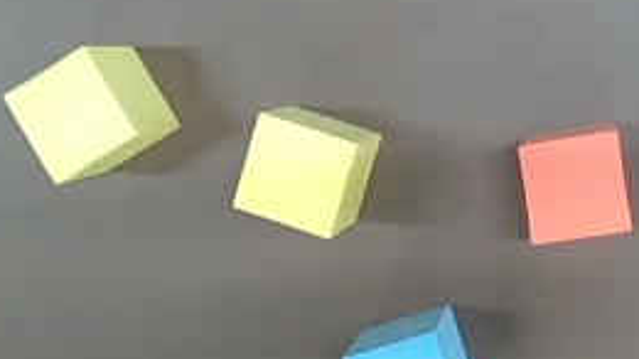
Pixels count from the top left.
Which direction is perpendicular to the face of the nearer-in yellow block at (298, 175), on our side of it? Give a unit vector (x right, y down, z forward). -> [-0.32, 0.20, -0.93]
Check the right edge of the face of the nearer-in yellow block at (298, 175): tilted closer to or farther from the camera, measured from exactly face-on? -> closer
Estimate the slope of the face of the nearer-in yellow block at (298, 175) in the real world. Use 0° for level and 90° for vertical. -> 3°
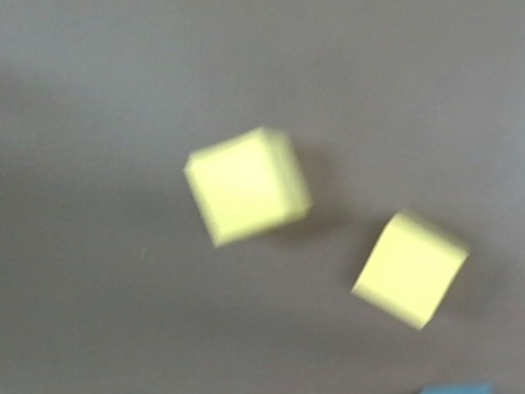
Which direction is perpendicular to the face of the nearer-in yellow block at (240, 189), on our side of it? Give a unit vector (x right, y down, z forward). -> [-0.33, 0.13, -0.93]
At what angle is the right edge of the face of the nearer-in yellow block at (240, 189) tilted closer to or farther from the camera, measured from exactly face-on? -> 21° closer
